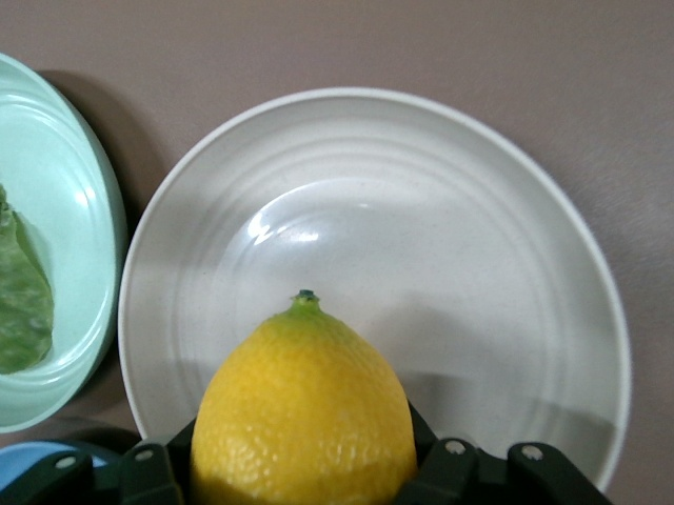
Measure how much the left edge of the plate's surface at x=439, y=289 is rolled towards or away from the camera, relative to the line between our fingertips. Away by 18 deg
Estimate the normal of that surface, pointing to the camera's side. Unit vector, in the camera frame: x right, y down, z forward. [-0.31, 0.05, -0.95]
